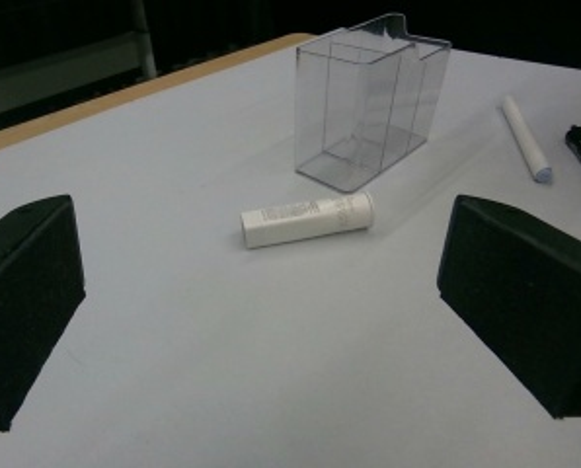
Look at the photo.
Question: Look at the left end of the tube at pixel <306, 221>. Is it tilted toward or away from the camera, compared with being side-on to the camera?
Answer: Toward the camera.

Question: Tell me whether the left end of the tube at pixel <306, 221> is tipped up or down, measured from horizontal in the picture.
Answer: Down.

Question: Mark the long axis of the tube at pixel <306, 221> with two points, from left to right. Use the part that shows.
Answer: <242, 232> and <374, 208>

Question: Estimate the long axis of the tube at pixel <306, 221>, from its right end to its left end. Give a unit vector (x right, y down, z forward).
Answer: (-0.97, 0.18, -0.15)

